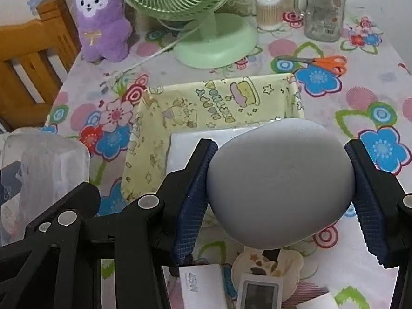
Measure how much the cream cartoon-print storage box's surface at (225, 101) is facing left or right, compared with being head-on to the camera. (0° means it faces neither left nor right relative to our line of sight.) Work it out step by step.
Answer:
Normal (right, down, forward): [-0.06, 0.77, -0.63]
Result: 2° left
